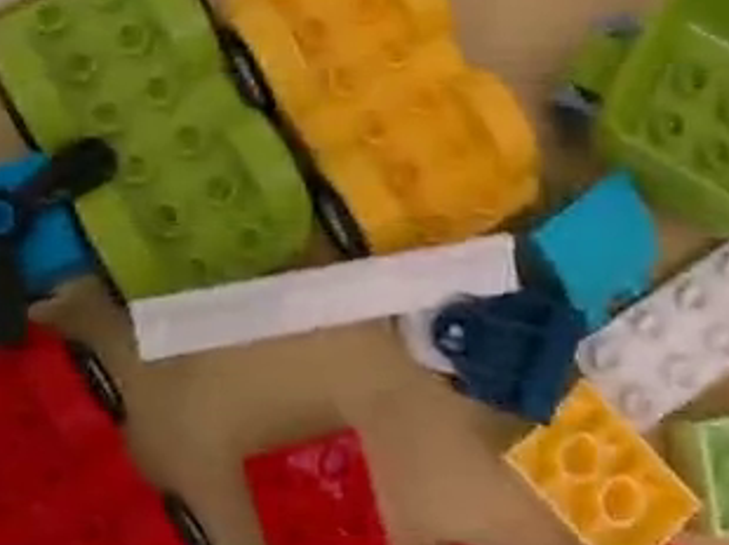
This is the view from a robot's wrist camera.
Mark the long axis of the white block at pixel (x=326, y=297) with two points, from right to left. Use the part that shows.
(x=516, y=258) and (x=135, y=336)
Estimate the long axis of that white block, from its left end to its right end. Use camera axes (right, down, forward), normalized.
(0.97, -0.19, 0.16)
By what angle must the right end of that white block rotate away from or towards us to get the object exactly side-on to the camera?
turn it towards us by 7 degrees
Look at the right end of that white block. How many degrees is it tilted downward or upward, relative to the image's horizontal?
up by 11 degrees
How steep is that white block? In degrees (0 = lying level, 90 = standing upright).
0 degrees
